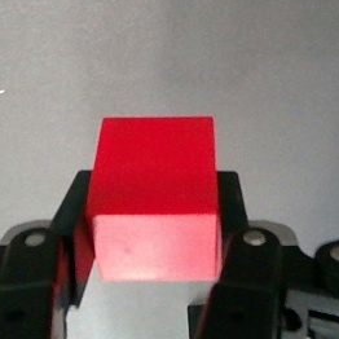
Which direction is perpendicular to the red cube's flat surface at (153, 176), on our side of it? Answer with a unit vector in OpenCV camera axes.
[-0.04, -0.63, -0.78]
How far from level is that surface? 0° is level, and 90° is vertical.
89°
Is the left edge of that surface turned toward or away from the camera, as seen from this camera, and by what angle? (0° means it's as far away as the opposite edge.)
away by 4°
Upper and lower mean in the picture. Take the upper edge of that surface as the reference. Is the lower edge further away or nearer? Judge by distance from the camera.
nearer
